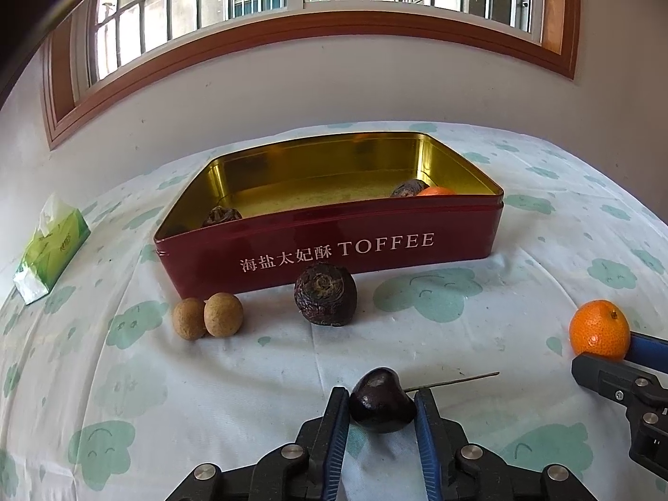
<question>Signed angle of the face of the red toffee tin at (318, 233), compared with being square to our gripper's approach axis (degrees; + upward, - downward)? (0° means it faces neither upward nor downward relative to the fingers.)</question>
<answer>-32</answer>
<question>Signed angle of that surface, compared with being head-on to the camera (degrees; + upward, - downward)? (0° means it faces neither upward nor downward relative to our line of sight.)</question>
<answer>-30</answer>
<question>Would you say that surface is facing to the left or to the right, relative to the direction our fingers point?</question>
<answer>To the right</answer>
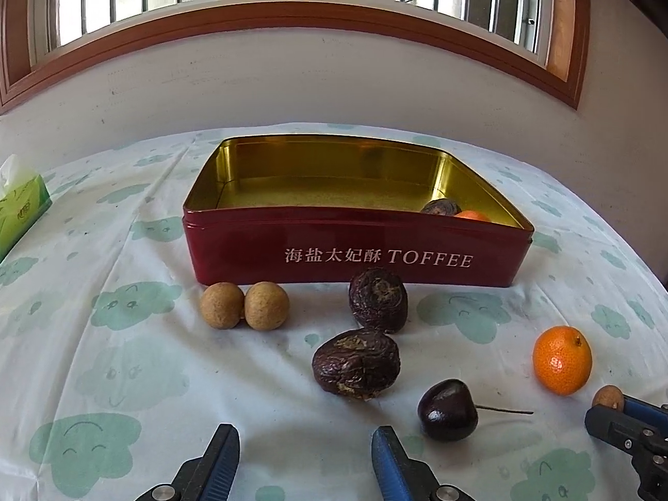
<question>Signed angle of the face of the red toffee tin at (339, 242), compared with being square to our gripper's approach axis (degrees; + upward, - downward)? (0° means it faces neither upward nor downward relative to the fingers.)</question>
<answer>-34</answer>
